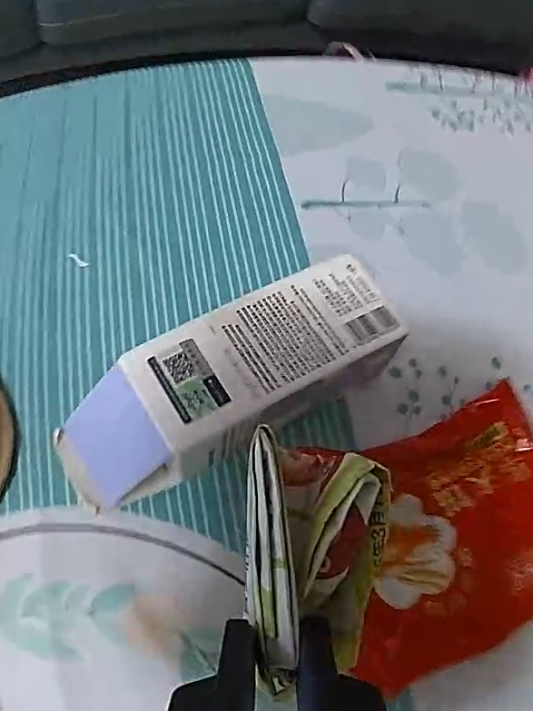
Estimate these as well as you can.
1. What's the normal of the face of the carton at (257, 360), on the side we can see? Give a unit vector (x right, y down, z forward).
[0.12, -0.49, -0.86]
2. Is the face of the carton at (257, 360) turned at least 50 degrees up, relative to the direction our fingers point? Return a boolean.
false
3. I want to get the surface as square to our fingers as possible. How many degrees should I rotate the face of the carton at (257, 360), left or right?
turn it left by 7 degrees
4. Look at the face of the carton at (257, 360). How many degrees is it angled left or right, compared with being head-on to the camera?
right by 7 degrees
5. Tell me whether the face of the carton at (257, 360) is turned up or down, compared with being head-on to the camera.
up
